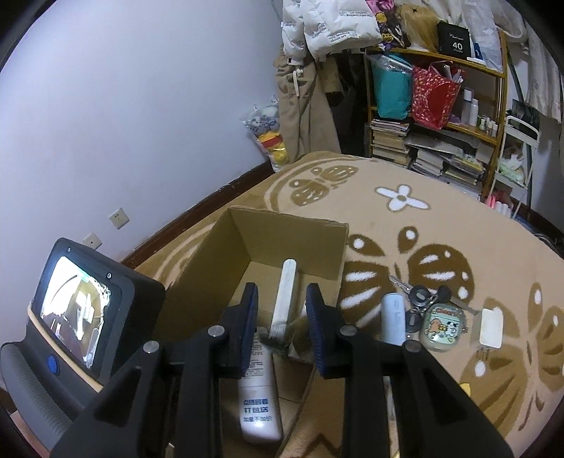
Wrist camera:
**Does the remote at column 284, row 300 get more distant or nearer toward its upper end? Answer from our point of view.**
More distant

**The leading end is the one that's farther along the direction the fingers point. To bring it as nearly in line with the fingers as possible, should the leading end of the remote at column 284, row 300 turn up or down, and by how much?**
Turn it 37 degrees down

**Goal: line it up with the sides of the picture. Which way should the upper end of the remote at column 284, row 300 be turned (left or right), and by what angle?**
Turn it 11 degrees left

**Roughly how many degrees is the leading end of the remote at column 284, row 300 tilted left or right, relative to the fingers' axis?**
13 degrees right

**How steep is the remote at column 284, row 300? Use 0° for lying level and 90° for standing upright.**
4 degrees

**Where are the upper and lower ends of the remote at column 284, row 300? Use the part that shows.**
column 292, row 259 and column 275, row 342

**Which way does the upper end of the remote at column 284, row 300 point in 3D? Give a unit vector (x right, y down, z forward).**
[0.19, -0.75, 0.63]

